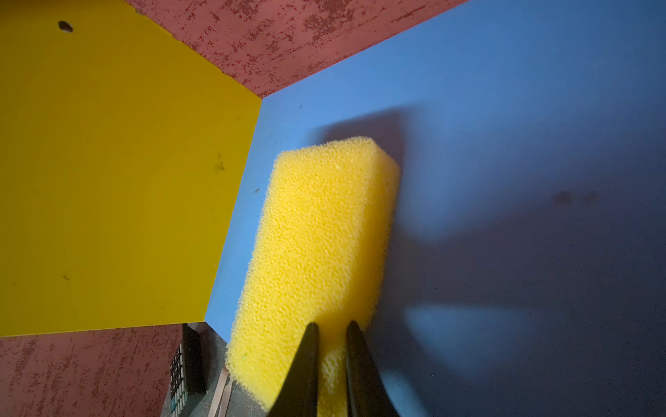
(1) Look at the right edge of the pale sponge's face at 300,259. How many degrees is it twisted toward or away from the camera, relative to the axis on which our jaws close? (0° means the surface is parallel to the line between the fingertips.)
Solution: Toward the camera by 37 deg
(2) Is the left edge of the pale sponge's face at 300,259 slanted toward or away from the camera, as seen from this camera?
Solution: Away from the camera
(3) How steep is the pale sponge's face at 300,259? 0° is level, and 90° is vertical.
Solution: 3 deg
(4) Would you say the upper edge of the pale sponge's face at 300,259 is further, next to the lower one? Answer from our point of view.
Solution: Yes
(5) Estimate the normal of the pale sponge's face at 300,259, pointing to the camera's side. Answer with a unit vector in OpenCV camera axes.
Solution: x=-0.59, y=-0.25, z=-0.77
